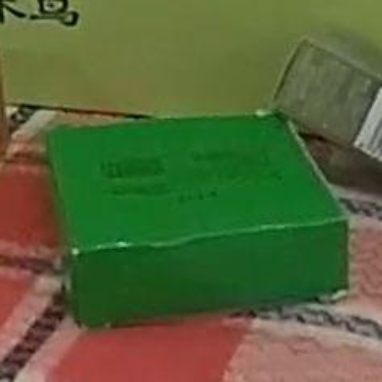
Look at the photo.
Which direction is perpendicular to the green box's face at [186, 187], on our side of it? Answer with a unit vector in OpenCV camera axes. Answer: (-0.04, -0.88, -0.48)
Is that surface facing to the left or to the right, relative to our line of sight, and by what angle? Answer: Left by 5 degrees.
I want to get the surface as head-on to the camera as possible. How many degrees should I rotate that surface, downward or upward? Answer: Turn it down by 61 degrees.
